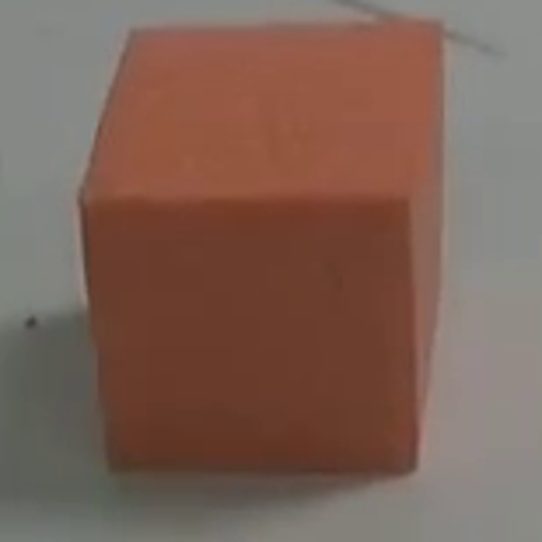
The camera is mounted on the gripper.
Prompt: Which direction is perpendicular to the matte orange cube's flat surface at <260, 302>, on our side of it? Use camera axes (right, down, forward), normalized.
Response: x=-0.10, y=0.57, z=-0.82

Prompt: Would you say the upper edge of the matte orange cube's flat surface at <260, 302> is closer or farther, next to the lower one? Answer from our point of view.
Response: closer

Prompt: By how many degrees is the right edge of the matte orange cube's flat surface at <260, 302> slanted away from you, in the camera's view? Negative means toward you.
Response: -7

